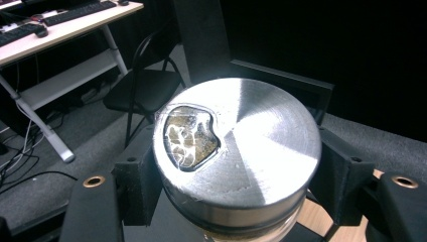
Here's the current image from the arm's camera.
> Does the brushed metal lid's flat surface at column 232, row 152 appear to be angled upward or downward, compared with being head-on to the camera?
Upward.
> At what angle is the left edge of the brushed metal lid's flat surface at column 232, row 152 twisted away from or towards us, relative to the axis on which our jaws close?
Away from us by 2°.
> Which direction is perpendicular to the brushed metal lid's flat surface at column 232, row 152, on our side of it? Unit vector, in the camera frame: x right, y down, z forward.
(-0.04, -0.62, -0.78)
